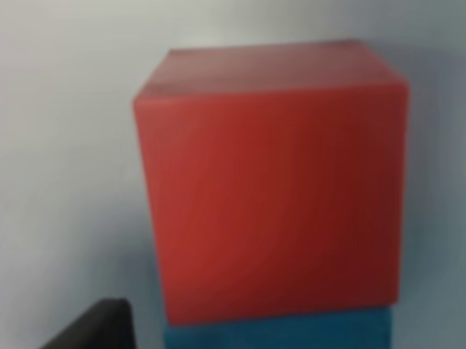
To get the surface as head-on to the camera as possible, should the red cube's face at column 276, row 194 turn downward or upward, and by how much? turn it 23° upward
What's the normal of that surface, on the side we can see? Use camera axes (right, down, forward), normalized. [0.02, 0.36, -0.93]
